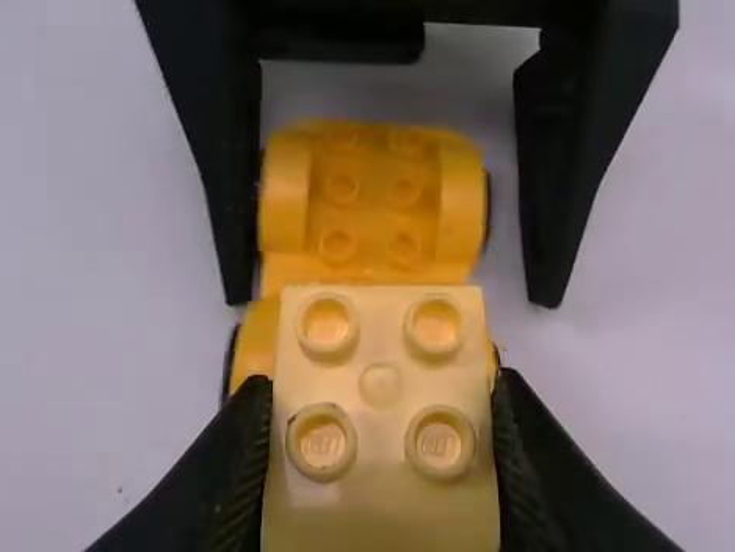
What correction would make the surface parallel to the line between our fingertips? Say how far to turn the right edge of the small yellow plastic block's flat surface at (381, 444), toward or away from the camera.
Turn it 1 degree away from the camera
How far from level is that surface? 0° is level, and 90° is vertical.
7 degrees
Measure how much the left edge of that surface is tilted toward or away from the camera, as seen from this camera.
1 degree away
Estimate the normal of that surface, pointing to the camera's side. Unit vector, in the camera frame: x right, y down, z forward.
[-0.04, -0.36, -0.93]
